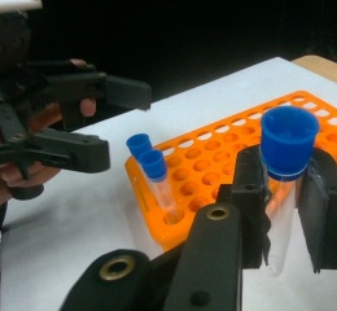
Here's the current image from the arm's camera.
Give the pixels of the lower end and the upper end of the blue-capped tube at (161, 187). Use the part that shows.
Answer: (175, 223) and (147, 151)
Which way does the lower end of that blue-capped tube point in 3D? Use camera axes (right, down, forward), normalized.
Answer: (0.21, 0.70, 0.68)
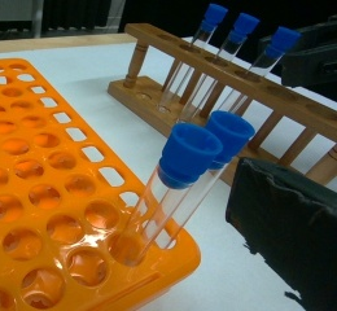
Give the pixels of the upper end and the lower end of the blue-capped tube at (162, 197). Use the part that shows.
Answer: (202, 128) and (122, 264)
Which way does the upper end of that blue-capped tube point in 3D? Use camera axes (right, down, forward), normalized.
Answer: (0.35, -0.71, -0.61)
